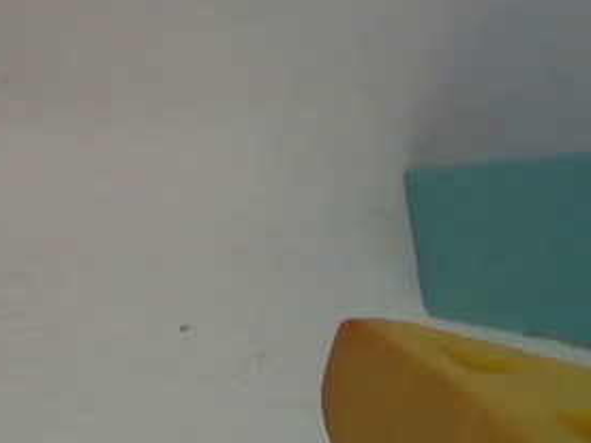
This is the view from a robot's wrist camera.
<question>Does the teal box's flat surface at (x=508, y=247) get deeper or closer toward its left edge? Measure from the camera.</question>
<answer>deeper</answer>
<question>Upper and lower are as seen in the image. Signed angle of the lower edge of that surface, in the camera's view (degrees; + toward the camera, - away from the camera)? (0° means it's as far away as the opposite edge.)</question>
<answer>1</answer>
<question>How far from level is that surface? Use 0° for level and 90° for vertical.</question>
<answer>87°</answer>
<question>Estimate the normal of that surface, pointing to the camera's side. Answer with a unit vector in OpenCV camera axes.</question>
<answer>x=-0.91, y=-0.03, z=-0.41</answer>
